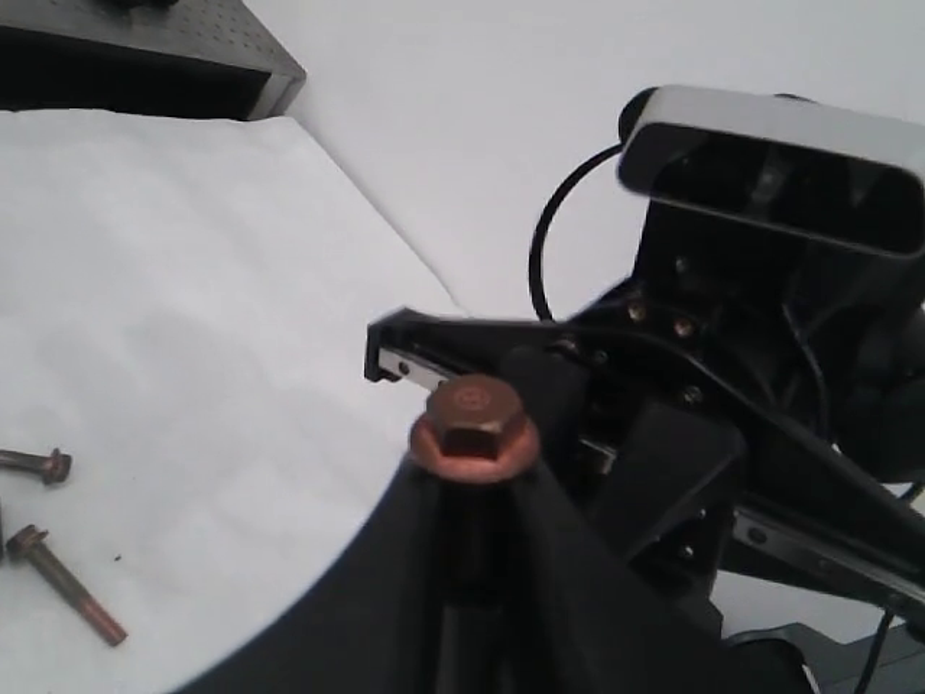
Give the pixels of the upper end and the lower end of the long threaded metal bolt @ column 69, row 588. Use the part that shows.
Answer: column 17, row 533 and column 120, row 642
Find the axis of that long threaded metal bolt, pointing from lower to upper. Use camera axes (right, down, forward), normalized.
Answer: (-0.68, -0.73, -0.05)
